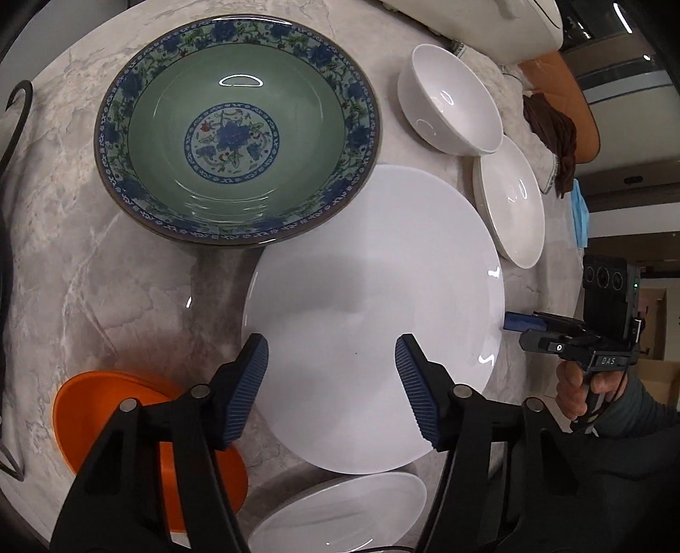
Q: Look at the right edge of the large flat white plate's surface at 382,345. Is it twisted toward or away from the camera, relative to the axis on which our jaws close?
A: Away
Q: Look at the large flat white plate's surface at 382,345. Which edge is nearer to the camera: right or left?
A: Left
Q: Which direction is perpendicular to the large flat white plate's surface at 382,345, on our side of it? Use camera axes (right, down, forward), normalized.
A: (0.40, -0.02, -0.92)
